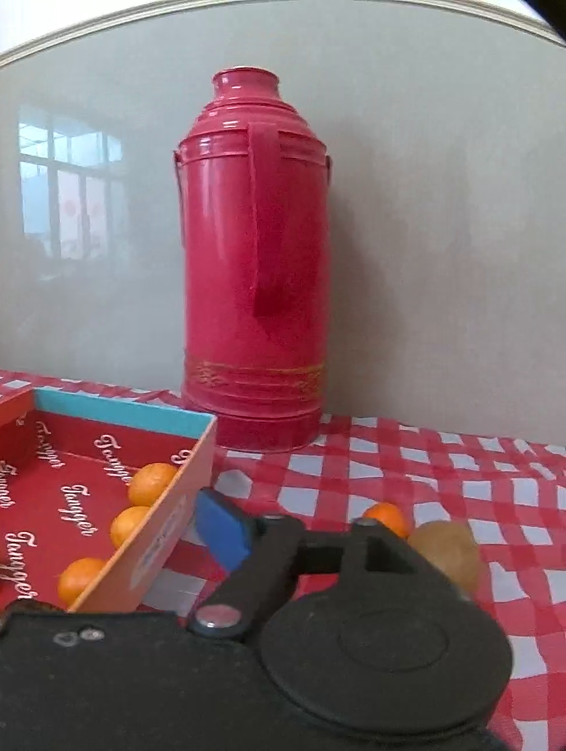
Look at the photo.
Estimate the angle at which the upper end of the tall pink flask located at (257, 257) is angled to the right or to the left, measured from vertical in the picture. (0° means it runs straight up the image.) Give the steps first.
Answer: Ends: upper (247, 67); lower (244, 449)
Result: 0 deg
